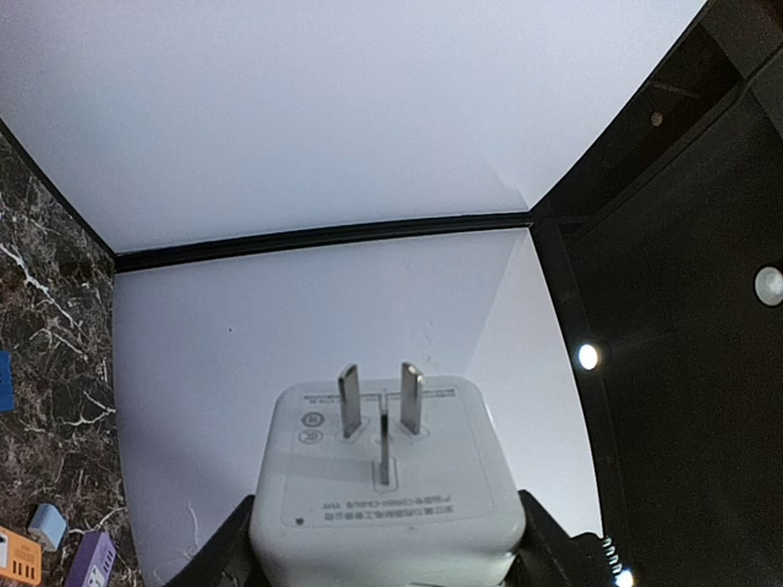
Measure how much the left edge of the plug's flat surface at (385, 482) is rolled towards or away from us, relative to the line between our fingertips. 1 degree towards us
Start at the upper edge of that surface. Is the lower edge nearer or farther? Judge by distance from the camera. Nearer
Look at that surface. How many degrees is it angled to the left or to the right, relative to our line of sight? 1 degree to the right
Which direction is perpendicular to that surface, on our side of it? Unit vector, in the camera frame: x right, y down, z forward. (0.01, -0.88, -0.47)
